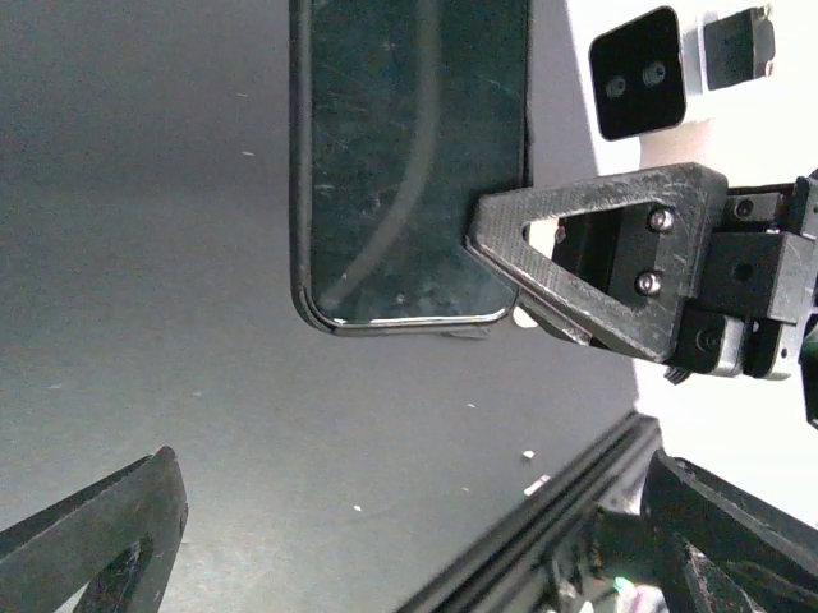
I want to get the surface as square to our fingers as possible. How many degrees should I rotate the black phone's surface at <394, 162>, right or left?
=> Turn it left by 24°
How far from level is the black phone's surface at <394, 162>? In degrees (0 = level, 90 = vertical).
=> 31°
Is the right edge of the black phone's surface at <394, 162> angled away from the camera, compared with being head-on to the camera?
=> Yes
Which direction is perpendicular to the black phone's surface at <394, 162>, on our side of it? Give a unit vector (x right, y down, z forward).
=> x=0.37, y=0.09, z=-0.92
